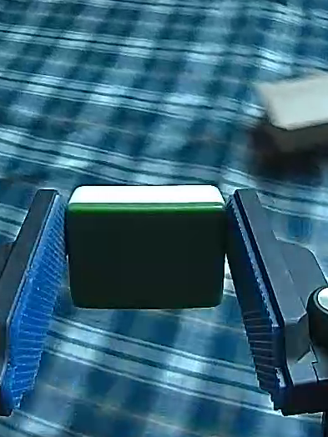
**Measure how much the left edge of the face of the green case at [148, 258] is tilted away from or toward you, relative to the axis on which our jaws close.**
0 degrees

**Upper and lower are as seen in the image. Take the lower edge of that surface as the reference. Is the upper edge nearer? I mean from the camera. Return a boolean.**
true

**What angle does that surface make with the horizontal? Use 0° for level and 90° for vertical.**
62 degrees

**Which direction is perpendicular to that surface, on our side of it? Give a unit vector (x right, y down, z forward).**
[0.02, 0.51, -0.86]

